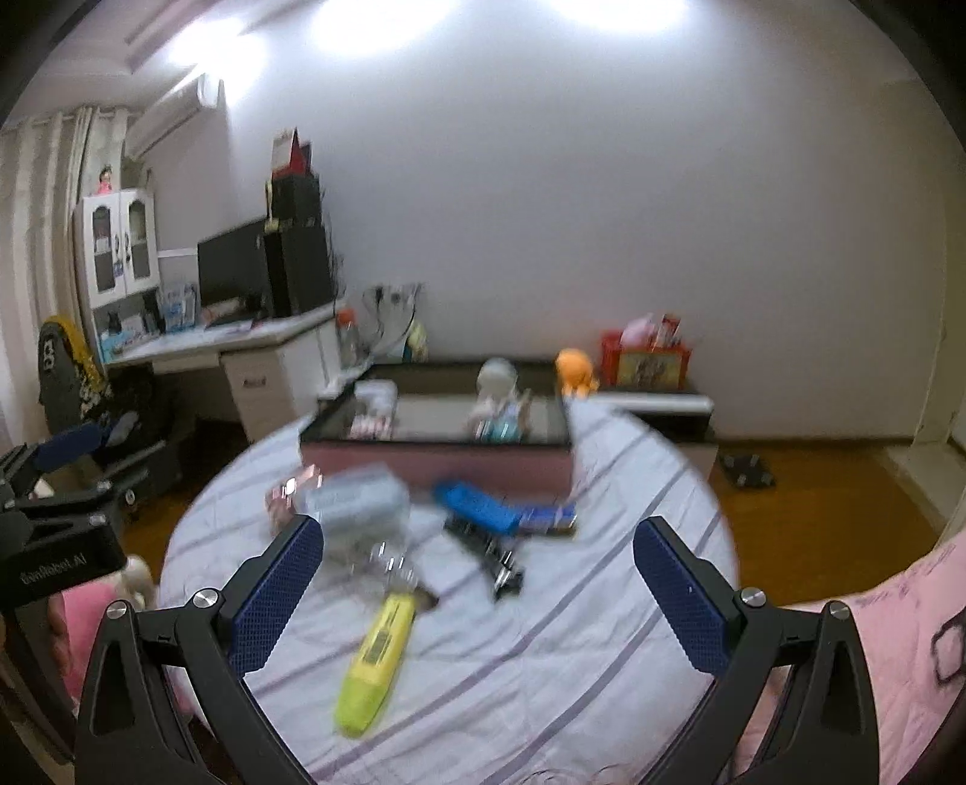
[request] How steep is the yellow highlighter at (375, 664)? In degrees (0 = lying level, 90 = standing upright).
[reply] 4 degrees
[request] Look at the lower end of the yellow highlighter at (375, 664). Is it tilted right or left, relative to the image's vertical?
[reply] left
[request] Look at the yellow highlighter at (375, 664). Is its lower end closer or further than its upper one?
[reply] closer
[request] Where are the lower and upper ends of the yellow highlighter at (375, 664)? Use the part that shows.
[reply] (347, 735) and (405, 591)
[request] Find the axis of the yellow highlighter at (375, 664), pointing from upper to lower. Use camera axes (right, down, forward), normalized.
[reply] (-0.14, 0.34, -0.93)
